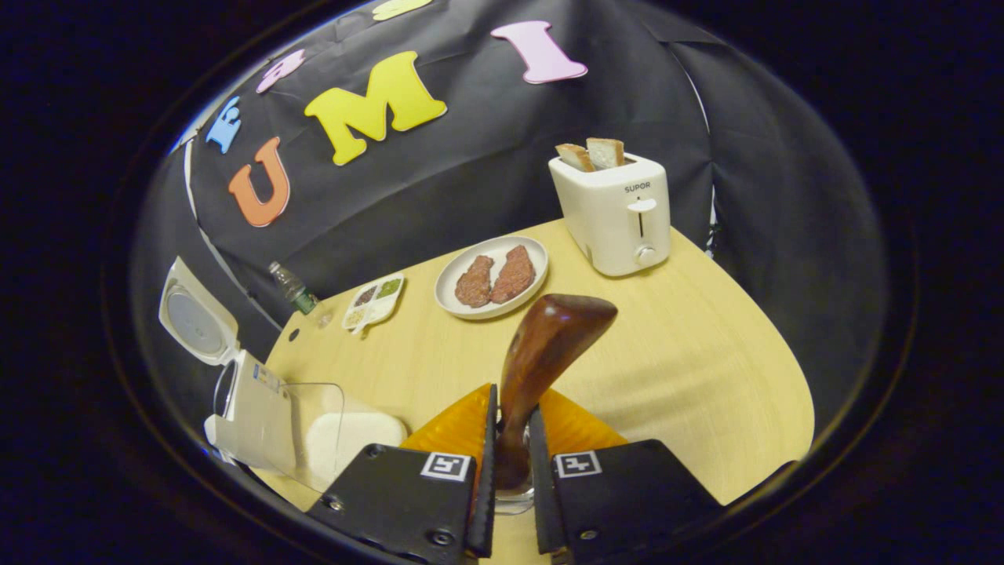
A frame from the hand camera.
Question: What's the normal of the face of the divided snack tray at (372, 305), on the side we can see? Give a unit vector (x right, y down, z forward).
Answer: x=-0.33, y=-0.73, z=-0.61

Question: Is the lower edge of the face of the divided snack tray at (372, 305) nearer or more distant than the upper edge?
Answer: nearer

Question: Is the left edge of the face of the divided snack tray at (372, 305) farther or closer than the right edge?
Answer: farther

